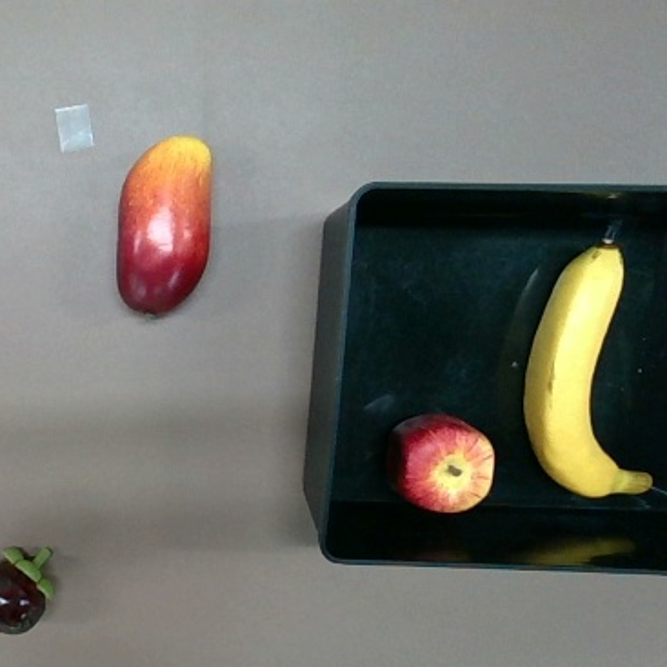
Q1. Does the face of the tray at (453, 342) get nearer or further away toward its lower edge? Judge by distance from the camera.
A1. further away

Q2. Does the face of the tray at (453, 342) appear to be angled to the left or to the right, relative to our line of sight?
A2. to the right

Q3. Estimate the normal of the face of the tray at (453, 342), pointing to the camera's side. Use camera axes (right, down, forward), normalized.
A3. [0.27, 0.11, -0.96]

